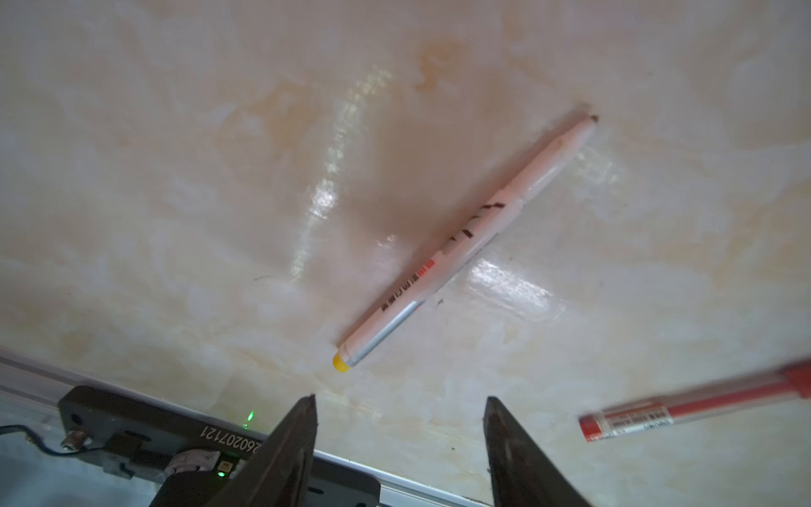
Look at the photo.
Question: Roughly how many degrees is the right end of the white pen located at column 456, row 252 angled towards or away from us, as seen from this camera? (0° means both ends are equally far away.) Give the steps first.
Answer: Ends: right column 597, row 118; left column 335, row 367
Axis, left to right (right, down, forward): (0.67, -0.65, -0.35)
Result: towards by 18°

